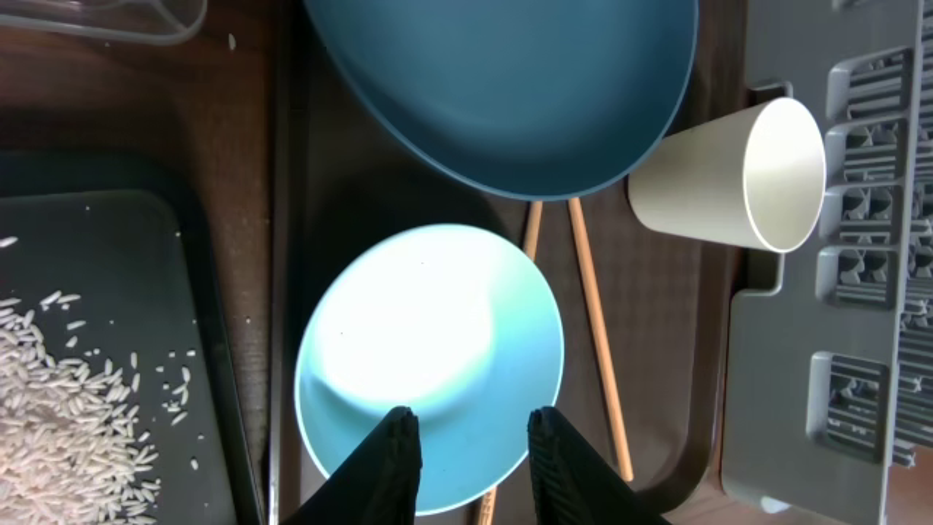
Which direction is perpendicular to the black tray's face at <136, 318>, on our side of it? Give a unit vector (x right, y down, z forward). (0.48, 0.07, -0.87)
